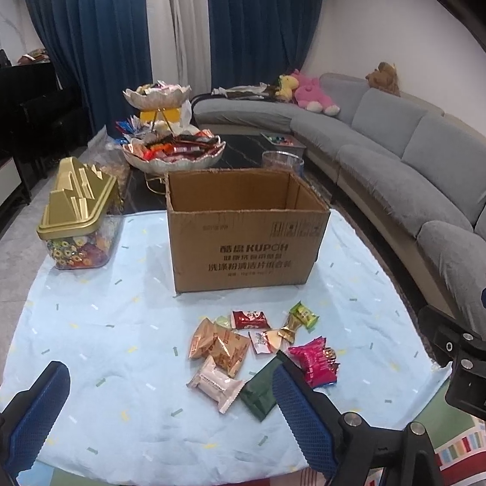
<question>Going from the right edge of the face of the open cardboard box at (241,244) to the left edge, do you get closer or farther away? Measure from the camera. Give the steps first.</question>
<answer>Normal (right, down, forward): (0.22, 0.62, -0.76)
Result: closer</answer>
